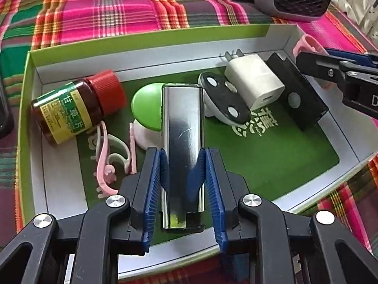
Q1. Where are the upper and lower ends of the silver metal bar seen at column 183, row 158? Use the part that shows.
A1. column 184, row 84 and column 181, row 232

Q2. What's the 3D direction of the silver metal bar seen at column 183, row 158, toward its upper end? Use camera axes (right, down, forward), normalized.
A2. x=0.01, y=-1.00, z=0.04

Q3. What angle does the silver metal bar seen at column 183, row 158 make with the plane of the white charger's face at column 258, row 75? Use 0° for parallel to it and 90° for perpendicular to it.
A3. 24 deg.

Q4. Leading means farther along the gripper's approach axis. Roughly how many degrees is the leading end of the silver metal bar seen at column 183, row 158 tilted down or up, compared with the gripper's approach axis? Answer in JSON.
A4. {"direction": "up", "degrees": 60}

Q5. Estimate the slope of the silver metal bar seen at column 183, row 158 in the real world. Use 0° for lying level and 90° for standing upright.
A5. 25 deg.

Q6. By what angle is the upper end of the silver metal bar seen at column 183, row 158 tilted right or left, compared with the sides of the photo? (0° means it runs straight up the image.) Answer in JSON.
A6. {"direction": "right", "degrees": 1}

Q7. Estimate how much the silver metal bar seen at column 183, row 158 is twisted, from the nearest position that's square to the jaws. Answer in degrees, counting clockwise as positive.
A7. 1

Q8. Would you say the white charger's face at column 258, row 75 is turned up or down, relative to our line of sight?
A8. Up.

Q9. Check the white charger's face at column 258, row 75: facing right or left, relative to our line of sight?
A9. Right.

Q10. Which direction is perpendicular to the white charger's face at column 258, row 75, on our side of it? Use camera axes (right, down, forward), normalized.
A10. x=0.15, y=-0.44, z=-0.88

